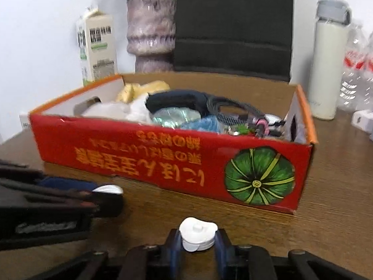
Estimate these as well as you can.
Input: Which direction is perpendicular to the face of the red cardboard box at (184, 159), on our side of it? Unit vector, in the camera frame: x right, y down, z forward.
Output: x=-0.36, y=0.46, z=-0.81
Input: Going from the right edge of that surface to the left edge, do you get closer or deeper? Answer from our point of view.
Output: deeper
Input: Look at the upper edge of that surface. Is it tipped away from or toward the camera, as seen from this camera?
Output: toward the camera
